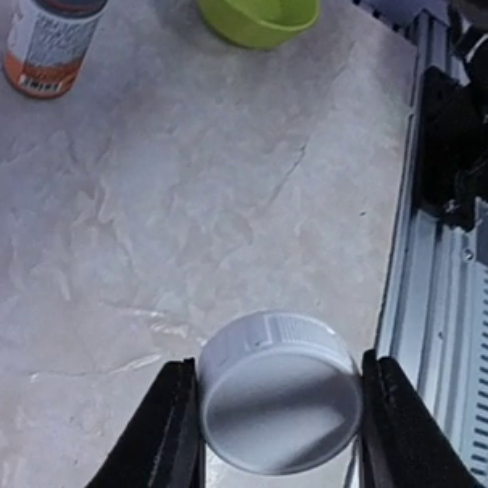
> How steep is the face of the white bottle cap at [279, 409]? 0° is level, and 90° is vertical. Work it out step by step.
Normal (right, down, forward): [0.00, 0.34, -0.94]
Up: [0.44, -0.39, -0.81]
Result: 50 degrees
